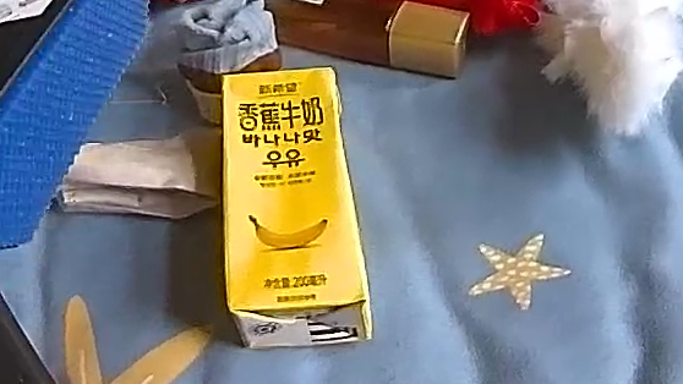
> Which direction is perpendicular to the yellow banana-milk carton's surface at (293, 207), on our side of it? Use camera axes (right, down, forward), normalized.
(-0.11, -0.53, -0.84)
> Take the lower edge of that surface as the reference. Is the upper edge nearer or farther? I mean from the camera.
farther
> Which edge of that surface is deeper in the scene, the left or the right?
left
